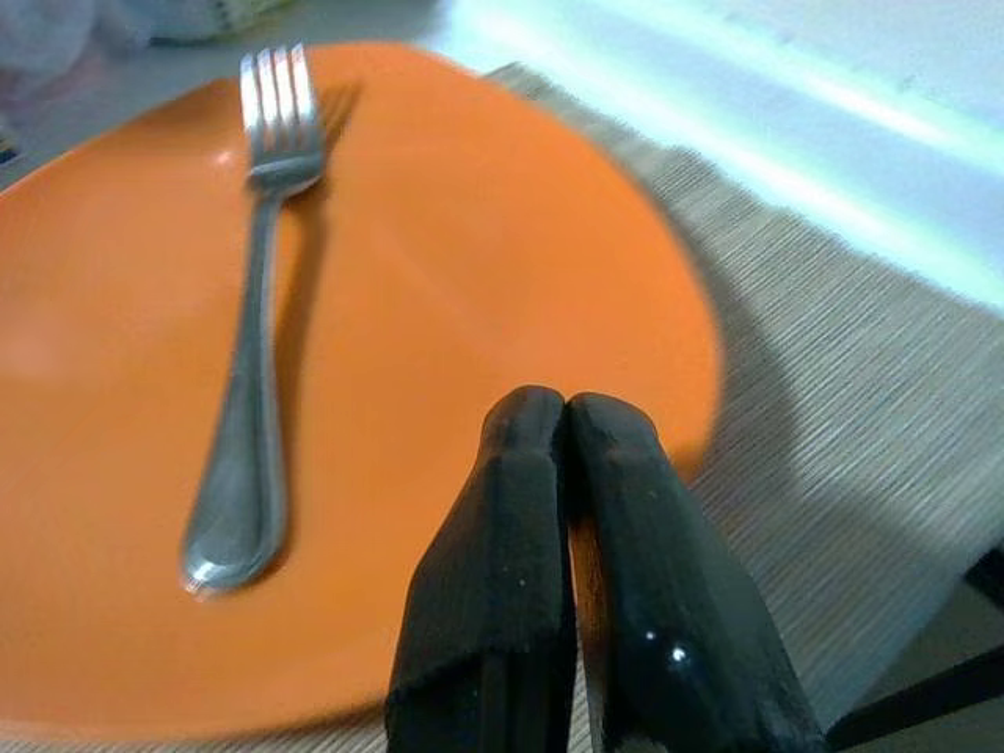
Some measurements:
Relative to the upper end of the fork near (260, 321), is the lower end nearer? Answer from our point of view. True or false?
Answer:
true
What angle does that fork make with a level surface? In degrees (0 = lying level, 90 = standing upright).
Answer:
2°
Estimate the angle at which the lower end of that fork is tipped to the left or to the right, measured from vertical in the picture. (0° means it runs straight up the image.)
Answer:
to the left by 7°
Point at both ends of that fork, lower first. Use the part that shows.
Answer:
(229, 593) and (293, 43)
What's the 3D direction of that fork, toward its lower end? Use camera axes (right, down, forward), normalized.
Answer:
[0.14, 0.80, -0.59]
